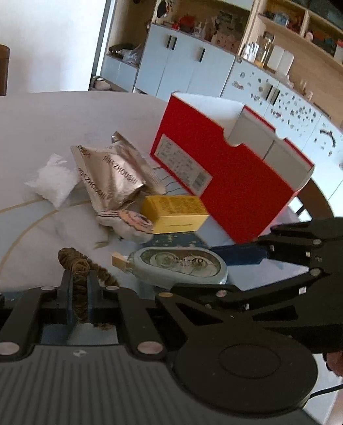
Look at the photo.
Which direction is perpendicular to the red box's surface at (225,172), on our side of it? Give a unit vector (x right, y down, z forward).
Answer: [-0.63, 0.28, -0.73]
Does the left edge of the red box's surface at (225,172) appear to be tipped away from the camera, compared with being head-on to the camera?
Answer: Yes.
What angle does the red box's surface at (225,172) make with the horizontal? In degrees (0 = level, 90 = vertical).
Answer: 90°.
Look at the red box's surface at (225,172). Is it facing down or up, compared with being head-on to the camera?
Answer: Down.
